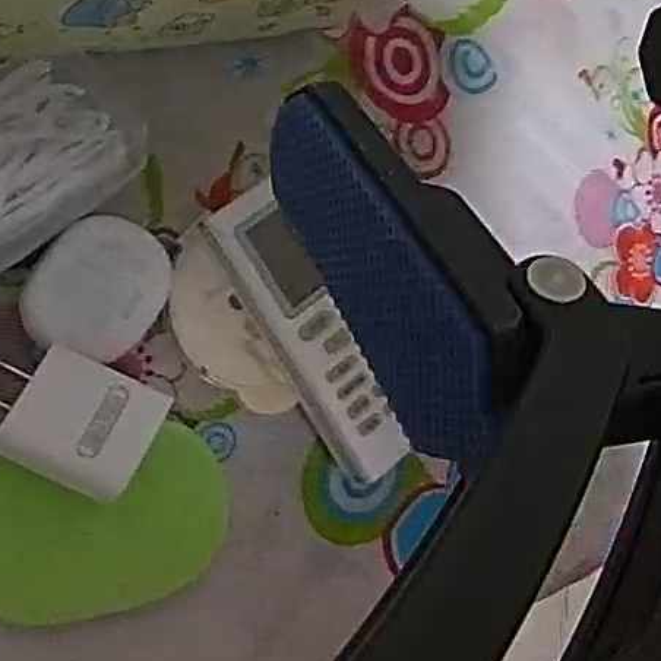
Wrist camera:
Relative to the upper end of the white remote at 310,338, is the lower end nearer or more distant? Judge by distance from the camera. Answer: More distant
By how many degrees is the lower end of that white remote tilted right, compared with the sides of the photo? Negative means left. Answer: 28
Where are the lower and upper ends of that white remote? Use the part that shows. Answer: 383,476 and 234,198
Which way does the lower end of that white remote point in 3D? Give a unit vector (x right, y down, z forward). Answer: [0.49, 0.86, 0.17]
